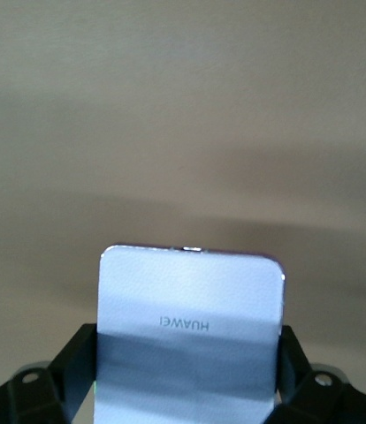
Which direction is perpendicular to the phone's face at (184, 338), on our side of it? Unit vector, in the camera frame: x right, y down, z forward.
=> x=-0.20, y=0.00, z=-0.98
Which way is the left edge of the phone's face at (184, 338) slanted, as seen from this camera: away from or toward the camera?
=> away
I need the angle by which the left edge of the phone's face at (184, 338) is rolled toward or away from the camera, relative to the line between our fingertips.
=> away by 7°
